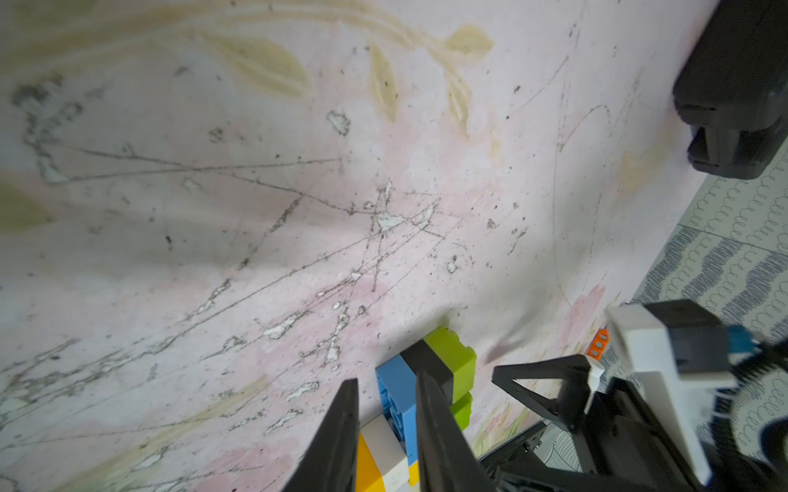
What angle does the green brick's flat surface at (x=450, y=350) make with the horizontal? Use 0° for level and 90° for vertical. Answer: 84°
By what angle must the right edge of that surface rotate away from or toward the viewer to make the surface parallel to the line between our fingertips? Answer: turn it toward the viewer by 2°
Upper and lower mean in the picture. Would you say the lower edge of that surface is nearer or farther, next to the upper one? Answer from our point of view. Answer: nearer
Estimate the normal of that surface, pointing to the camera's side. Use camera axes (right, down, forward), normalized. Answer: (0.04, -0.81, -0.58)
